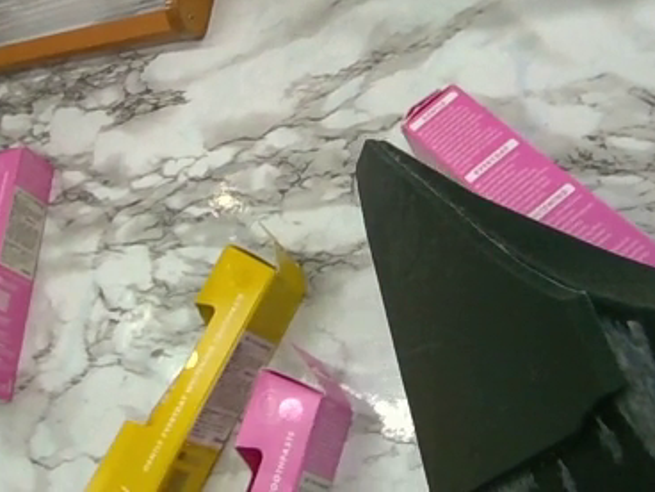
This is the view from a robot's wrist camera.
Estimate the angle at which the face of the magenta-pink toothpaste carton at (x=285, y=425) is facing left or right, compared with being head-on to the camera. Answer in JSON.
{"direction": "left", "degrees": 25}
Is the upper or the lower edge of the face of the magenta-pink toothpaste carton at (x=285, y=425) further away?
Upper
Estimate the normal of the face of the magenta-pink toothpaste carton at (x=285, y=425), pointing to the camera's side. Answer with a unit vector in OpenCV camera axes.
(-0.38, -0.34, -0.86)
